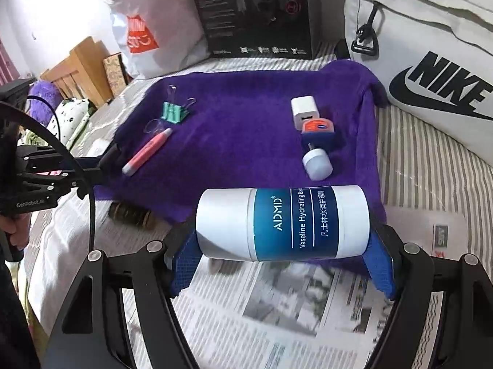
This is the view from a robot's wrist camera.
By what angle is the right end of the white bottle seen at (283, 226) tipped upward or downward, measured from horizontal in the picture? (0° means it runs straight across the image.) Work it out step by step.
Ends: right (369, 221); left (196, 223)
Result: 0°
